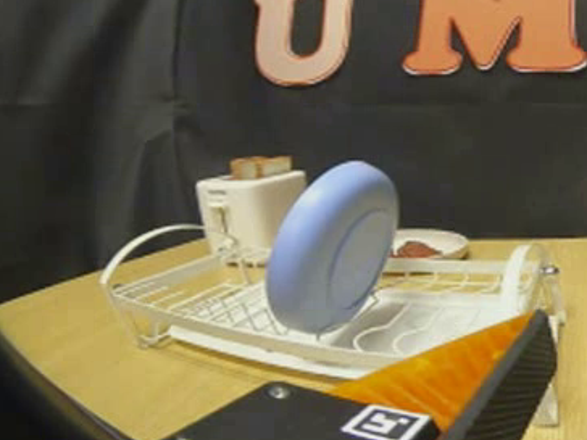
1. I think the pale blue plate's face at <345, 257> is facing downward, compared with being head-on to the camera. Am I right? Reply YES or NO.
YES
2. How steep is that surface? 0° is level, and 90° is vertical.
74°.
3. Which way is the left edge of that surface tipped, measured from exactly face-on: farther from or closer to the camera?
Closer.
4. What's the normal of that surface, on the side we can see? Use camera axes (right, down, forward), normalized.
(0.69, 0.33, -0.65)
